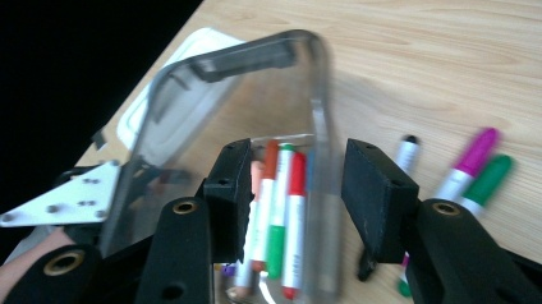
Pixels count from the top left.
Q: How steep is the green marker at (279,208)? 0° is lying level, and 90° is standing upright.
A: 2 deg
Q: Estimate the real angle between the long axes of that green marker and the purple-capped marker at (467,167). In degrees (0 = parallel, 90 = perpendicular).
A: 36 deg
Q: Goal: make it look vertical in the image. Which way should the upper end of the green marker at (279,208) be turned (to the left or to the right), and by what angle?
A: turn it 6 deg to the left
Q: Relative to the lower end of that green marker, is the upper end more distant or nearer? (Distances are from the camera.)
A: more distant
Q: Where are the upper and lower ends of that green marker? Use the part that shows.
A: (287,143) and (271,279)
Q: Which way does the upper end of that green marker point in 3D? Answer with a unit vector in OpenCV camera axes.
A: (0.12, -0.90, 0.41)
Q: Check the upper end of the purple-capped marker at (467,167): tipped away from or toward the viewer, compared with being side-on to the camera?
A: away from the viewer
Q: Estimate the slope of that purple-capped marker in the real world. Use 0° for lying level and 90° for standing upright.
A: 4 deg
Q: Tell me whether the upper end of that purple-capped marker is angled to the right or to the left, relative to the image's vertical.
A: to the right
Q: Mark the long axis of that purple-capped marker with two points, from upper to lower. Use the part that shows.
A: (495,129) and (442,202)
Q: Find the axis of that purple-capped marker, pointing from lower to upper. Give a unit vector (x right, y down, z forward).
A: (0.64, -0.76, 0.12)
